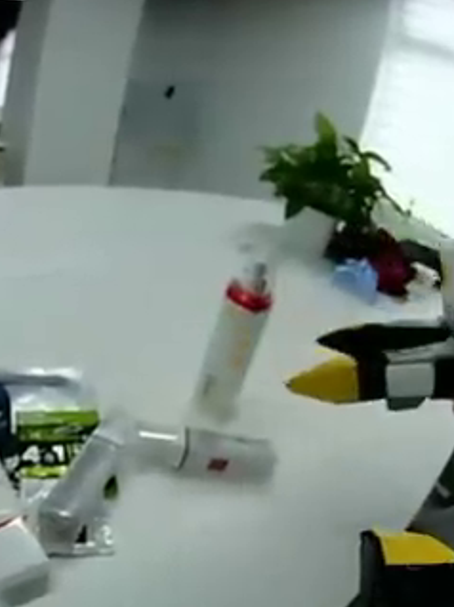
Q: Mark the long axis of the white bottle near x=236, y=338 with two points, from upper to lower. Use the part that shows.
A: x=259, y=260 and x=209, y=414
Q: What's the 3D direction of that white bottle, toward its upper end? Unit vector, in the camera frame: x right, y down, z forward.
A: x=0.27, y=-0.90, z=-0.34
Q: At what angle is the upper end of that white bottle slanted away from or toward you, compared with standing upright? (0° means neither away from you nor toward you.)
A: Away by 3 degrees
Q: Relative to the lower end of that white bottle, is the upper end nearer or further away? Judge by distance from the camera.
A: Nearer
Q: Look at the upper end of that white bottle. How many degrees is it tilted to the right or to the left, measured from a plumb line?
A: Left by 2 degrees
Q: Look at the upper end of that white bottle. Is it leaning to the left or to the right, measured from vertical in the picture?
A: Right
